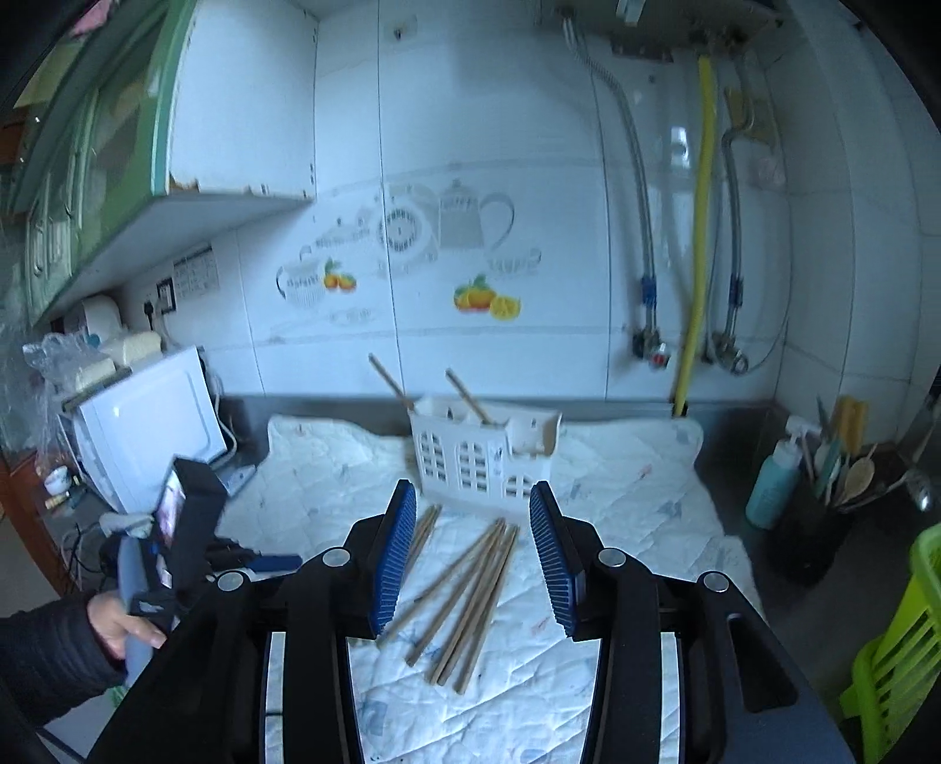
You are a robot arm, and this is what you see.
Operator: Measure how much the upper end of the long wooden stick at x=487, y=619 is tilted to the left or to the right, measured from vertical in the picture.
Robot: right by 20°
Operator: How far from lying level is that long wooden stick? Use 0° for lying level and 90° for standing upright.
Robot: 0°
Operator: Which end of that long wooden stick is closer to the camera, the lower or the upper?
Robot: lower
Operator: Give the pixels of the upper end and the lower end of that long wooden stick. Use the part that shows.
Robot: x=513, y=542 and x=458, y=693
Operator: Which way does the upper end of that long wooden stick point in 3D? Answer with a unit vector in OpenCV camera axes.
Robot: (0.30, -0.35, 0.89)
